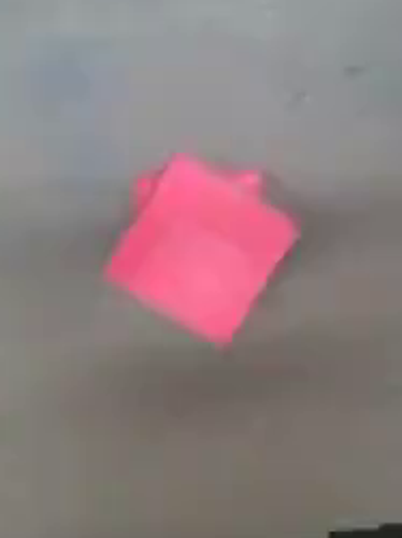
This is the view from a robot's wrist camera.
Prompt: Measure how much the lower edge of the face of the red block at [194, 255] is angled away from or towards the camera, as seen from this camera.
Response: away by 6°

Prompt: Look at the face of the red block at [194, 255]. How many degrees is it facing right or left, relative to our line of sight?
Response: 0°

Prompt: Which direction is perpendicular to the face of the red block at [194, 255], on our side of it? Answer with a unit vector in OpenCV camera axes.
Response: (0.01, 0.12, -0.99)

